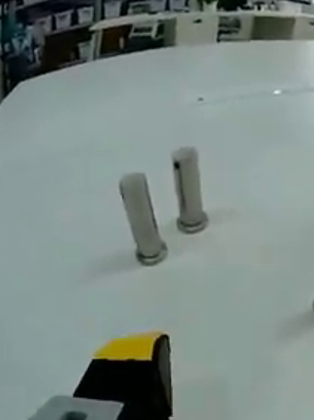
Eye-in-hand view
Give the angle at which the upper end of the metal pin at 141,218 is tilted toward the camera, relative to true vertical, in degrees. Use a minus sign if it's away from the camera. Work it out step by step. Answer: Ends: upper 130,173; lower 155,263
Axis, lower to upper (right, down, forward): x=-0.20, y=-0.78, z=-0.59
Up: x=-0.19, y=-0.78, z=-0.59
Result: 0
